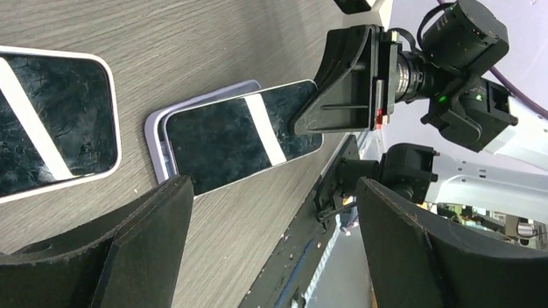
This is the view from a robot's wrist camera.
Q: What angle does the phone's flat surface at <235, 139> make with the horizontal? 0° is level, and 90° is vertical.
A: 28°
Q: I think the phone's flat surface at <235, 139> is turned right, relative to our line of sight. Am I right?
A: yes
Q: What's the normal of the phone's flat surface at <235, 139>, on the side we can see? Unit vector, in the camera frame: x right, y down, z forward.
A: (0.53, 0.15, -0.84)
